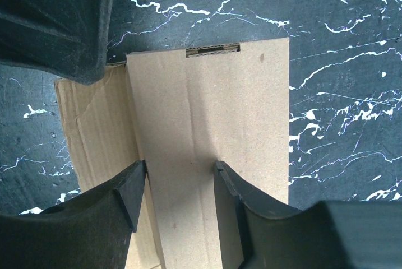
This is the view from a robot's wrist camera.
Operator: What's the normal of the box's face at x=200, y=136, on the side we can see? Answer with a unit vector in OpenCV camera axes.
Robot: [0.23, 0.28, -0.93]
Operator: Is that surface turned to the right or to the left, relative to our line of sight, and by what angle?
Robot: 14° to the right
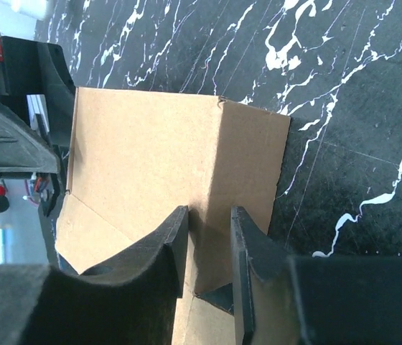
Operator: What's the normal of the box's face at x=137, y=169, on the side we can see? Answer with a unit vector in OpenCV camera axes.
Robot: [-0.75, -0.03, -0.66]
